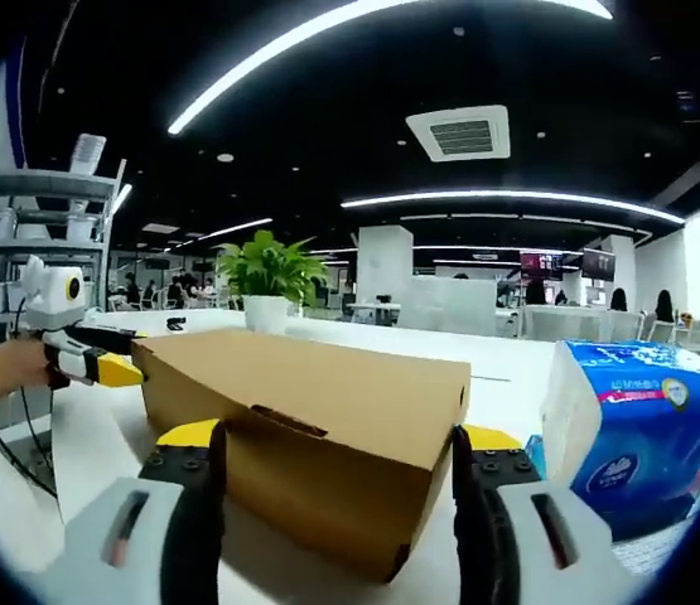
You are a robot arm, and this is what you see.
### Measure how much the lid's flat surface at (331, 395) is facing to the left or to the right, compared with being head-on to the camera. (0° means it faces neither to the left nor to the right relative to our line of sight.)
to the right by 4°

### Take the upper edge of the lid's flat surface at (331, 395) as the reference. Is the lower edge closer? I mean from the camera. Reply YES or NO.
YES

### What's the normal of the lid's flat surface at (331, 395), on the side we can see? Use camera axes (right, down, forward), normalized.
[0.03, -1.00, -0.06]

